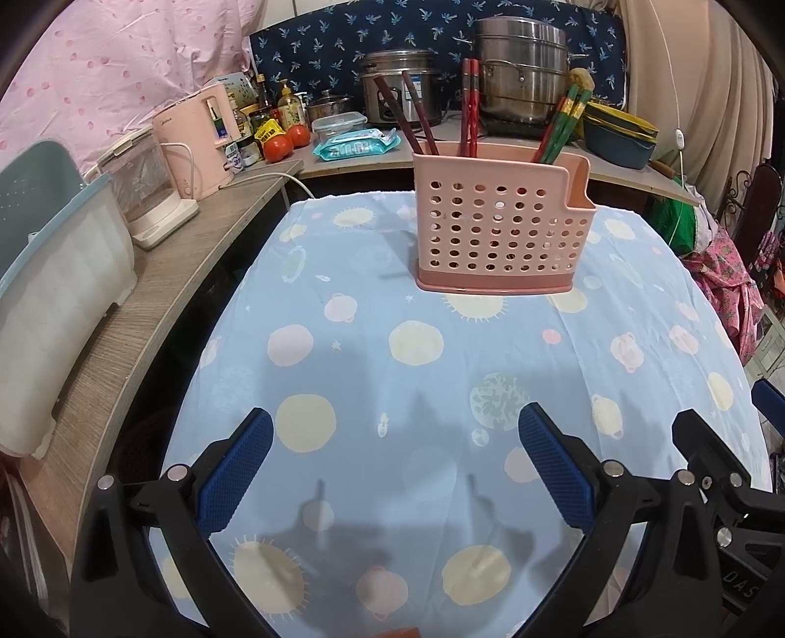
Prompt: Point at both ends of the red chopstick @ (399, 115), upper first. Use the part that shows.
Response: (377, 76) and (420, 154)

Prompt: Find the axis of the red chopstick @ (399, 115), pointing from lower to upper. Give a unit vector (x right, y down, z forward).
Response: [-0.43, -0.43, -0.79]

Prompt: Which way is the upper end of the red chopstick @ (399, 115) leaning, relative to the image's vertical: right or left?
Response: left

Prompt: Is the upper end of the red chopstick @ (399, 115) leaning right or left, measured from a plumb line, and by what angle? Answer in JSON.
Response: {"direction": "left", "degrees": 21}

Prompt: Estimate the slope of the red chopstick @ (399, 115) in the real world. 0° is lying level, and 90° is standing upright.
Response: 66 degrees

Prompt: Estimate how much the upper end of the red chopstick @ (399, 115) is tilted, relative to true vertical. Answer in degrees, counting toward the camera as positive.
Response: 12

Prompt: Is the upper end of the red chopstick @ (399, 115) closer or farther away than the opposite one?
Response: closer

